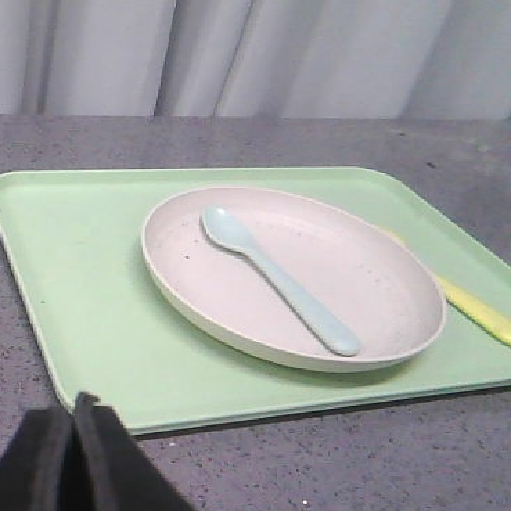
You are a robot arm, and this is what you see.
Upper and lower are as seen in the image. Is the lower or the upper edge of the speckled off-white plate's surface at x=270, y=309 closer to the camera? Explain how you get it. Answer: Normal (right, down, forward): [0.27, -0.82, -0.51]
Result: The lower edge
